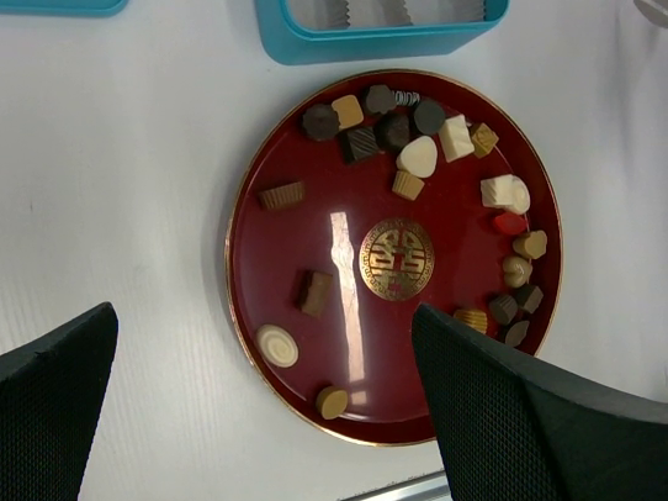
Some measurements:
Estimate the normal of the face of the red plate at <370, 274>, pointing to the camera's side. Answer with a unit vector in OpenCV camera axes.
x=0.38, y=0.03, z=-0.92
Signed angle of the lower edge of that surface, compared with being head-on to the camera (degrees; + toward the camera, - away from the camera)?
-5
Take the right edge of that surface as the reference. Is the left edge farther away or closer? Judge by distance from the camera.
Closer.
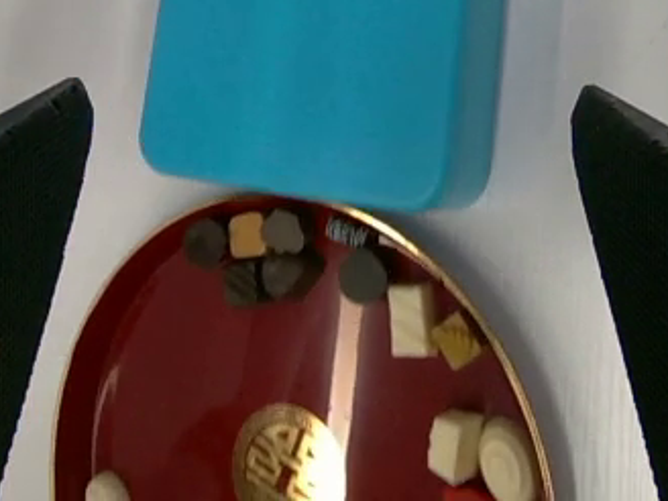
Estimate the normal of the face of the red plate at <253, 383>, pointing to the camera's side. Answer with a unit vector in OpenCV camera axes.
x=-0.46, y=0.08, z=-0.88
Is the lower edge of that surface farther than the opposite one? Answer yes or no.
Yes.
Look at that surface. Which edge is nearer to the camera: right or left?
Right.
